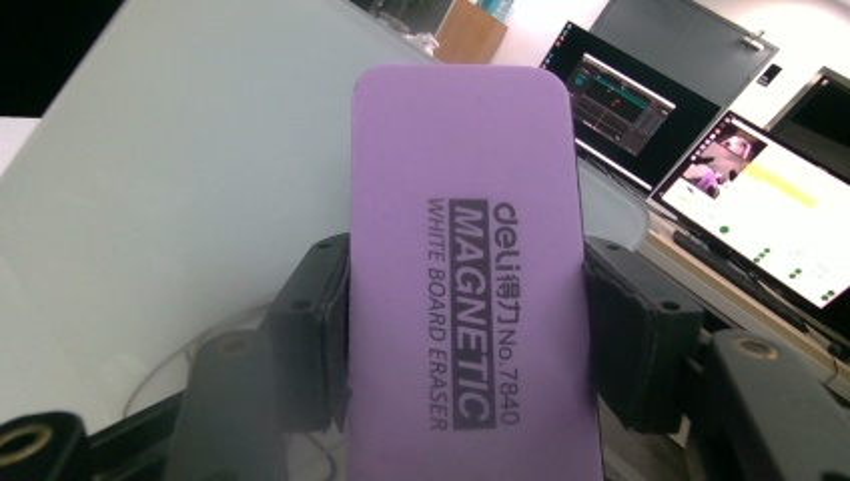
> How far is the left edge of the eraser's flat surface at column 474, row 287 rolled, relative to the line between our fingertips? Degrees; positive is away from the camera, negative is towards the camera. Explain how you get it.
Normal (right, down, forward): [0.01, -0.09, -1.00]
Line between the fingertips: [1.00, 0.01, 0.01]
Result: 0
